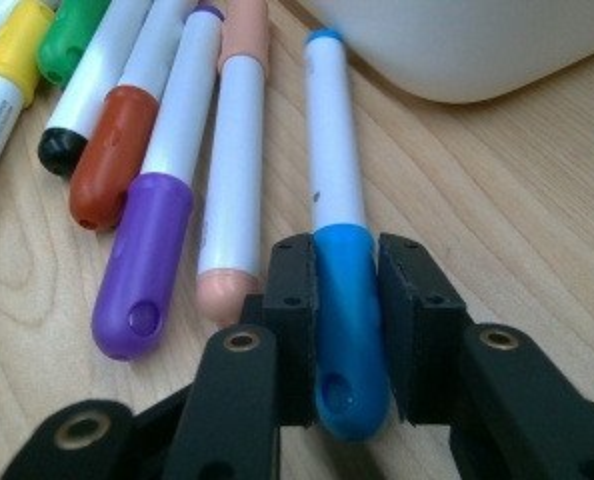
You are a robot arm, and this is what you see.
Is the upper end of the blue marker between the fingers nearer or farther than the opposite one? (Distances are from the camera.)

farther

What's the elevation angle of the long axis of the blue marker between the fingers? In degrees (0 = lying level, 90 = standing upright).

1°

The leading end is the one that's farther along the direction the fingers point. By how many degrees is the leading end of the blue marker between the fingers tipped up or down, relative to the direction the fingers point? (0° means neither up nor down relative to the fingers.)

up by 39°

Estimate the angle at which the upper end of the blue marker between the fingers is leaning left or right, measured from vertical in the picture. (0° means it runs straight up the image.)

left by 5°

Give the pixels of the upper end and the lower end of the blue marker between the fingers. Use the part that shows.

x=322, y=30 and x=361, y=439

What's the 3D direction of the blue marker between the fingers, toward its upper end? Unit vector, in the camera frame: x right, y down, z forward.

[-0.02, -0.83, 0.55]

